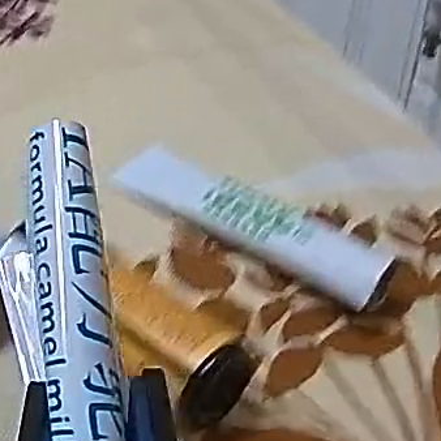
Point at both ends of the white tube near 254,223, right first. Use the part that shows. 382,291 and 125,157
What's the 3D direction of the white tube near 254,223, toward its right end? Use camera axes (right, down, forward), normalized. x=0.73, y=0.39, z=-0.57
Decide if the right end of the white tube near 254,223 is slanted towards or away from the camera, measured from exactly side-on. Towards
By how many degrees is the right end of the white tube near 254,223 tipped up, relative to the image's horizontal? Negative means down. -27
